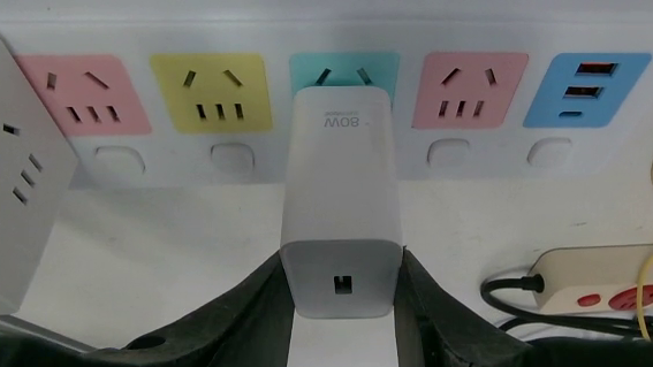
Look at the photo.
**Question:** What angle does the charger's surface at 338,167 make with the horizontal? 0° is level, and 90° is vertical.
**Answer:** 89°.

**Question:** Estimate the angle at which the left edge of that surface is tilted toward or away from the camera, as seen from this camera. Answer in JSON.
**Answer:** {"direction": "away", "degrees": 3}

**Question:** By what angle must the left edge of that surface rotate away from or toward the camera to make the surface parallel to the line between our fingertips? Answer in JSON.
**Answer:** {"turn": "none", "degrees": 0}

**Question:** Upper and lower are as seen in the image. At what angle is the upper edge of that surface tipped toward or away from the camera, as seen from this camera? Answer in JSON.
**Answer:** {"direction": "away", "degrees": 40}

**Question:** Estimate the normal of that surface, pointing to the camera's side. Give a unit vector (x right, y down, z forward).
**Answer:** [-0.06, -0.62, -0.79]

